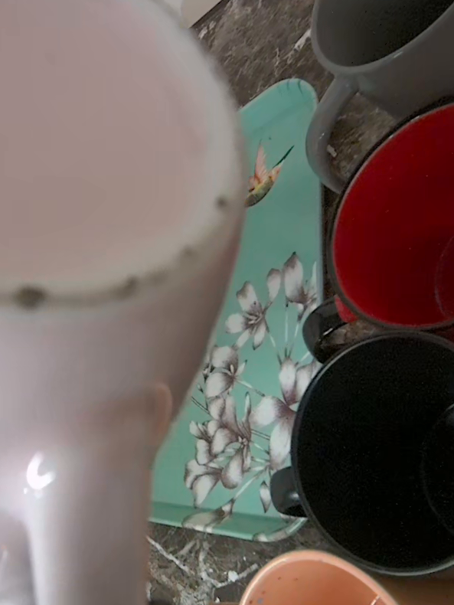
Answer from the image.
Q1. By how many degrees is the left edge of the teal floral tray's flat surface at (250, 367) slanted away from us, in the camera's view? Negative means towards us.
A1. 44

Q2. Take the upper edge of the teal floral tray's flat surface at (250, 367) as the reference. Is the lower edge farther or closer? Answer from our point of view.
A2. Closer.

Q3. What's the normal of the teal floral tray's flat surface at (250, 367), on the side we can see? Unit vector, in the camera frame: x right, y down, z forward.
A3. [-0.71, -0.26, -0.65]

